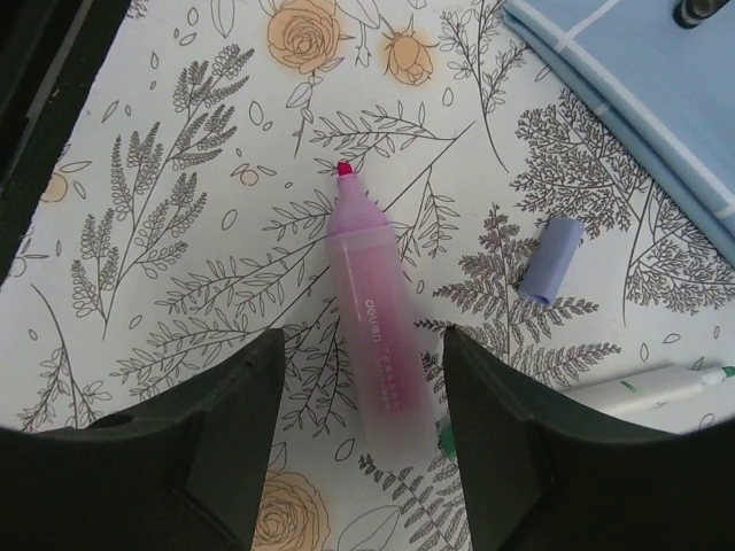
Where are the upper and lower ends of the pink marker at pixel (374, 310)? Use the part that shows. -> (340, 162) and (408, 465)
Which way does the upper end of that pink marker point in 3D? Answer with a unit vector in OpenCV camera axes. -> x=-0.22, y=-0.97, z=0.13
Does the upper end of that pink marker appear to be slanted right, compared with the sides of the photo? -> no
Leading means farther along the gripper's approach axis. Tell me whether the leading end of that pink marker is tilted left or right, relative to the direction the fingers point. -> left
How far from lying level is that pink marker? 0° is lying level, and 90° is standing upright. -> 4°
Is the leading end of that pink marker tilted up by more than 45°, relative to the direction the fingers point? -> no
